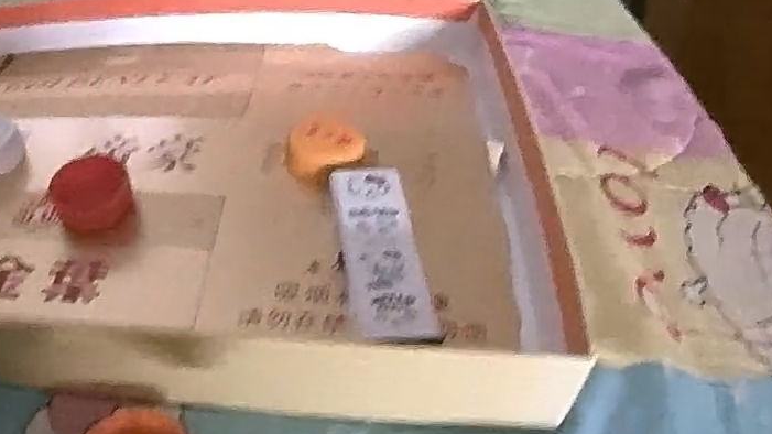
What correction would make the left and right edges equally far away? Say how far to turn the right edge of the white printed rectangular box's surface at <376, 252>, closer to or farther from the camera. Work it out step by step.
Normal (right, down, forward): [0.08, -0.74, -0.67]
Result: Turn it 6° closer to the camera.

